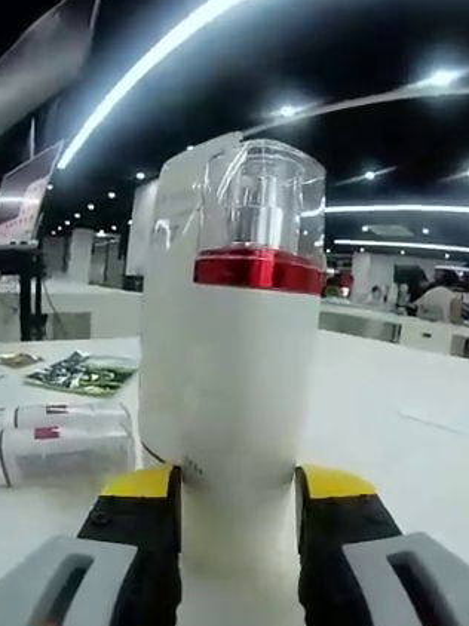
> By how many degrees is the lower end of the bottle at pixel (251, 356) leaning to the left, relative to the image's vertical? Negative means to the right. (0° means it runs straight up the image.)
7
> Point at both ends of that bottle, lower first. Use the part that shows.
(224, 569) and (274, 141)
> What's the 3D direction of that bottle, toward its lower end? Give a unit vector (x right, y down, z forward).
(-0.11, 0.99, 0.01)
